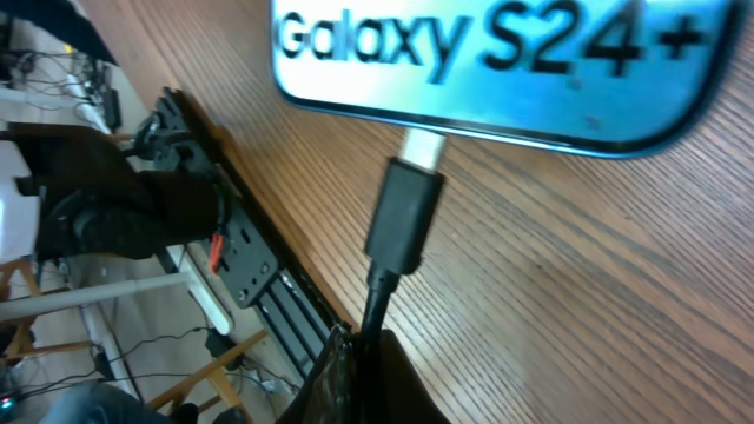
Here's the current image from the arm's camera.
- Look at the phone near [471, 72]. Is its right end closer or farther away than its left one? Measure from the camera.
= Closer.
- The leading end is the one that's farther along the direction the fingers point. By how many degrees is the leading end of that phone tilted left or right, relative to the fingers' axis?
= 53 degrees left.
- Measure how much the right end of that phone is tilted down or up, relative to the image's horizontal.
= 4 degrees down.
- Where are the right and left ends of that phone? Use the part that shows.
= [718, 88] and [272, 59]
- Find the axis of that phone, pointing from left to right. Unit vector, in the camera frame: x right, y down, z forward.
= x=0.80, y=0.26, z=-0.54
